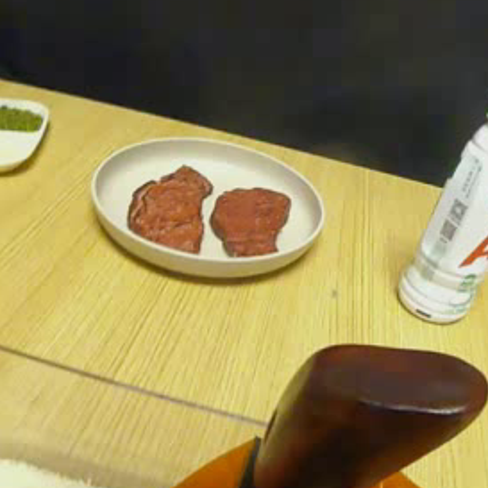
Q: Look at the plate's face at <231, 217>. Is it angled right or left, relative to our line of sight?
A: right
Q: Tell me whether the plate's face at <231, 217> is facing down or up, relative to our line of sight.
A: up
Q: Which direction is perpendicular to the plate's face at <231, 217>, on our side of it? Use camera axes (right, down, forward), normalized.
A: [0.16, -0.80, -0.58]
